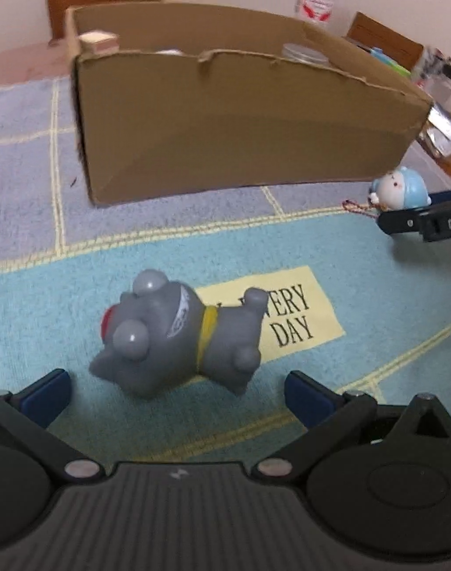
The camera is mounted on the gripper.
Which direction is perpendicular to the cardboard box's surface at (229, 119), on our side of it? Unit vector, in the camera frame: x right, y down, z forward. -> (0.32, 0.85, -0.42)
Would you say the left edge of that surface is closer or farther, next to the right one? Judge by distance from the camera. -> Closer
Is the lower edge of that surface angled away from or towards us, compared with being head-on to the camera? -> Away from us
